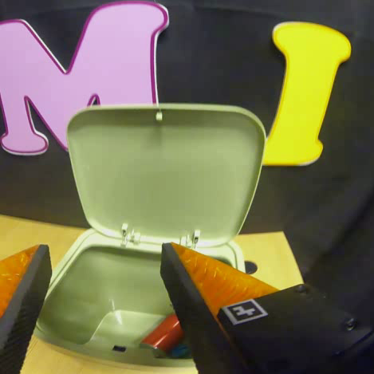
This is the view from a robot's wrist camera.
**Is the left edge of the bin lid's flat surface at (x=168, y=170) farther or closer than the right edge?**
farther

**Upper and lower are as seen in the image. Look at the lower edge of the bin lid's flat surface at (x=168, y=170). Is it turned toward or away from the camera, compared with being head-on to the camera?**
away from the camera

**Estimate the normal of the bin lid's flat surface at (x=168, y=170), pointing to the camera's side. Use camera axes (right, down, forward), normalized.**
x=-0.07, y=0.59, z=-0.80

